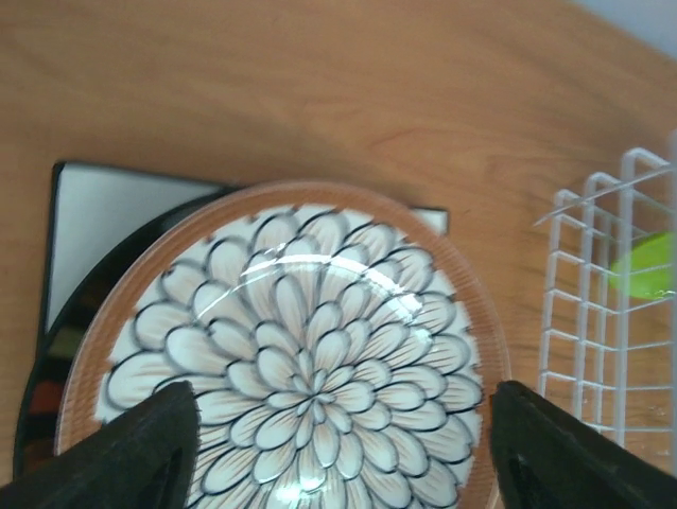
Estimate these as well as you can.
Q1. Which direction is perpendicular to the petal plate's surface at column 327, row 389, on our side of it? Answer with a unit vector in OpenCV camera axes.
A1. x=0.41, y=-0.12, z=-0.90

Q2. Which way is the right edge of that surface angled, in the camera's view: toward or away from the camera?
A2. away

